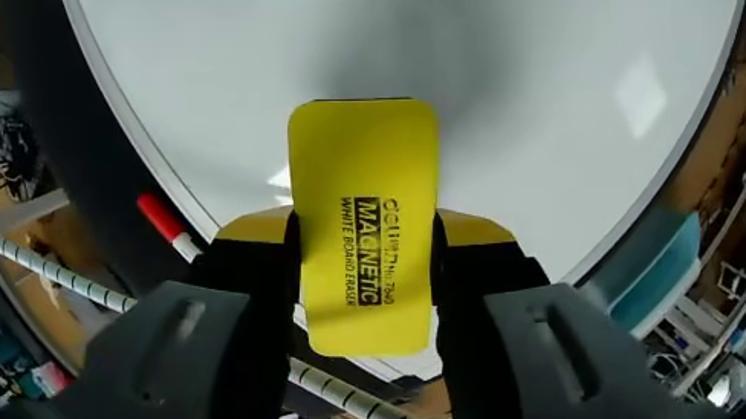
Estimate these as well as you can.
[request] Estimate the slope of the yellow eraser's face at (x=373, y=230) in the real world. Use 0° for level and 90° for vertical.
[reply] 6 deg
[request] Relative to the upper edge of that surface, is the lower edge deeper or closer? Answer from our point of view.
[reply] Deeper
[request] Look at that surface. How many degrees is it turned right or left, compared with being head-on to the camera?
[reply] 0 deg
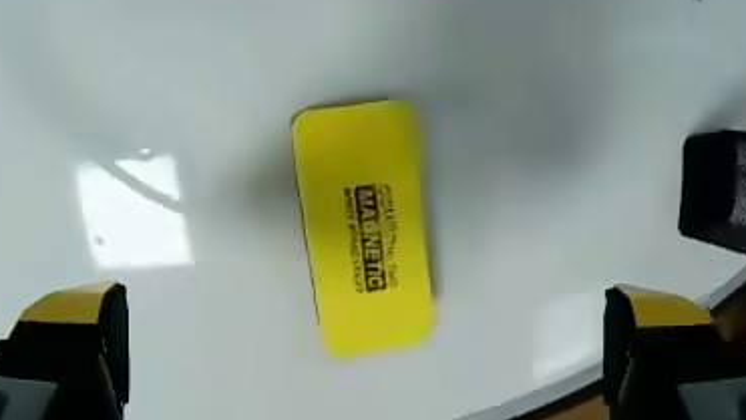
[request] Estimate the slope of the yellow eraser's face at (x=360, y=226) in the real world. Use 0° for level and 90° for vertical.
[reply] 2 deg
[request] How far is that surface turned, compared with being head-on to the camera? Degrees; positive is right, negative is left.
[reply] 8
